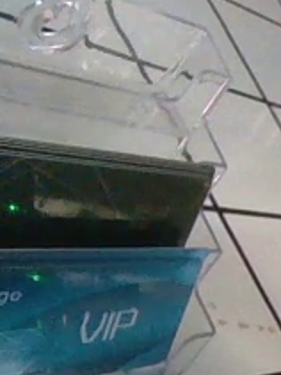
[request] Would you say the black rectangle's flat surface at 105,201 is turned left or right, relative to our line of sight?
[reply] right
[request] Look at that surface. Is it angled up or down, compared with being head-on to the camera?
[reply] down
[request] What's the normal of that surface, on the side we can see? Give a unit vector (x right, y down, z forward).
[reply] x=0.59, y=0.44, z=-0.68
